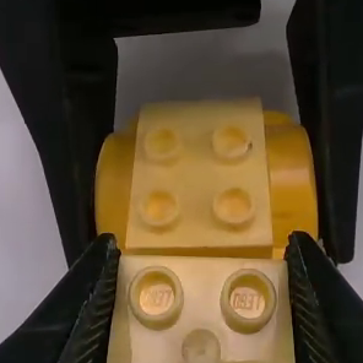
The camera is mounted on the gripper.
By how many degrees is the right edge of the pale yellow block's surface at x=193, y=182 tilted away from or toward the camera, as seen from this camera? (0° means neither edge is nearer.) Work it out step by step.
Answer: Normal (right, down, forward): x=-0.08, y=-0.44, z=-0.89
Result: Toward the camera by 4°.
